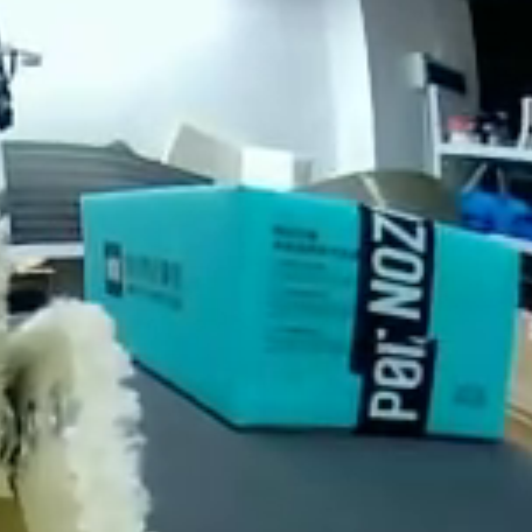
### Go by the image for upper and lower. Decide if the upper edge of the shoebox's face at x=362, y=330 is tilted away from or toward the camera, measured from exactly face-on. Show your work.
Normal (right, down, forward): (0.46, 0.09, -0.88)
Result: Toward the camera

